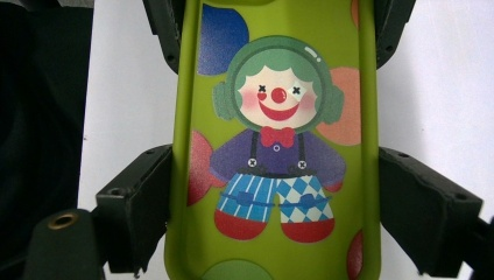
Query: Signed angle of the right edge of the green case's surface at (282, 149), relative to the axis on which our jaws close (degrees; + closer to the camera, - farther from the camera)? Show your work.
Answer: Normal (right, down, forward): x=0.00, y=-0.14, z=-0.99
Line between the fingertips: x=1.00, y=0.01, z=0.01
Result: 1
